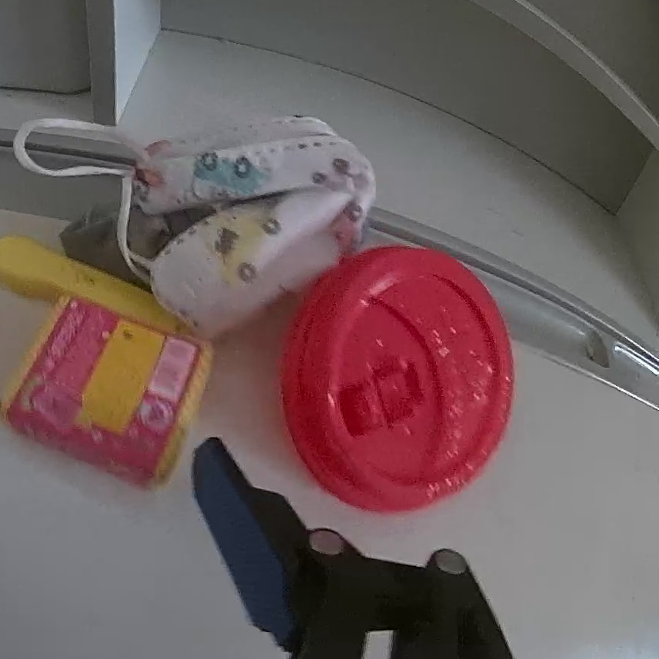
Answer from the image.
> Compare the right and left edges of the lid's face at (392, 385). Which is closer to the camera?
Left.
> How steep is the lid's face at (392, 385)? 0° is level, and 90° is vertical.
27°.
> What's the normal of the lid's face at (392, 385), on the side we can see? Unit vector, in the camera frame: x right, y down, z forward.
(0.30, -0.12, -0.95)
